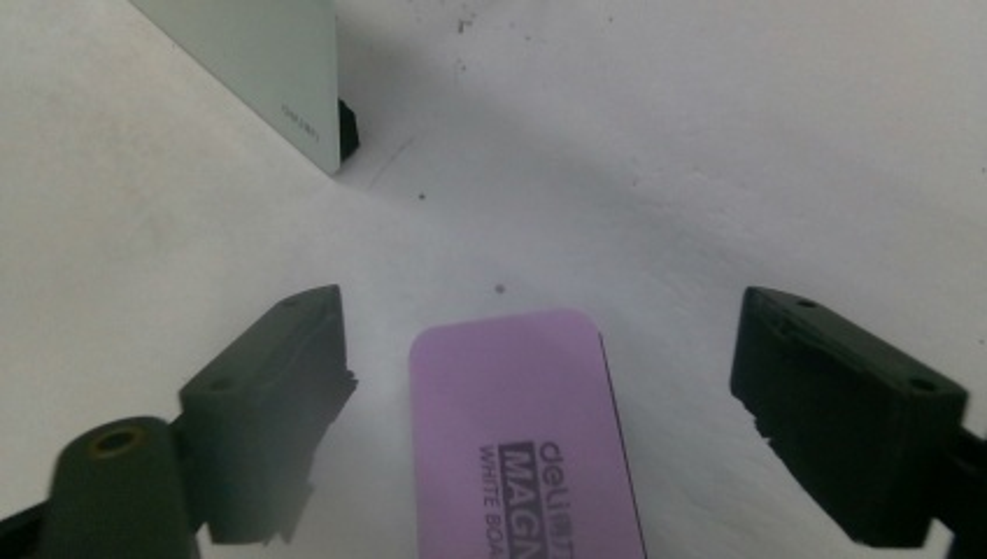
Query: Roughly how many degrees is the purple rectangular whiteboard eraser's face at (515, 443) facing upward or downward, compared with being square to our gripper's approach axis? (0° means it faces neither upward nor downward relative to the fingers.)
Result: 42 degrees up
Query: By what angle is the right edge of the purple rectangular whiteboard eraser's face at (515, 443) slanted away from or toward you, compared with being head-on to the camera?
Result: 3 degrees toward
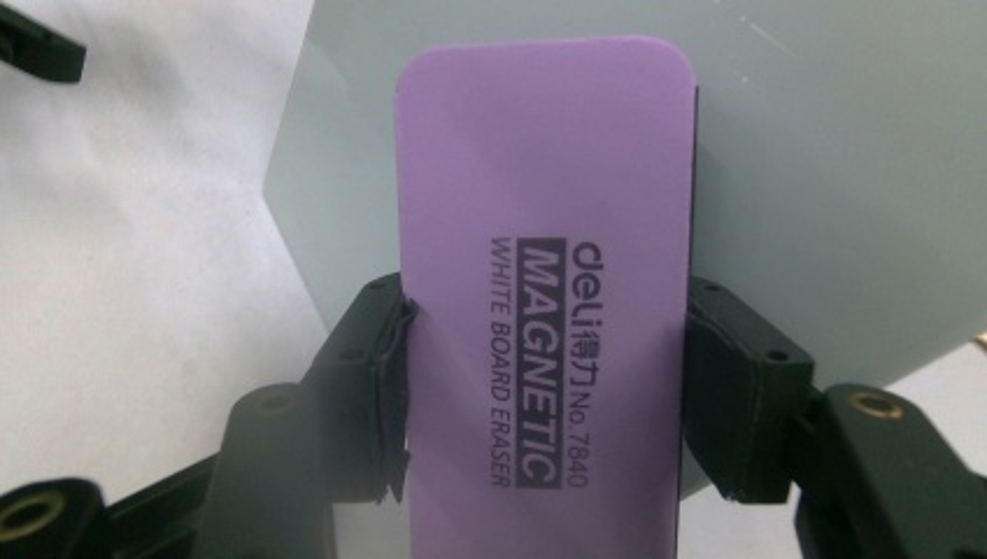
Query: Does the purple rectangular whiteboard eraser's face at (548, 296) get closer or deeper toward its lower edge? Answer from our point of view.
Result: deeper
